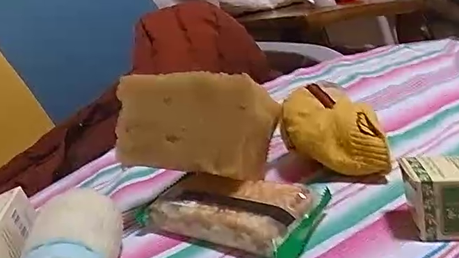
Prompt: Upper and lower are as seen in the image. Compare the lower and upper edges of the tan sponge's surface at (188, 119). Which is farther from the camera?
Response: upper

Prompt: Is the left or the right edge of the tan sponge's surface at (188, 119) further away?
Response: left

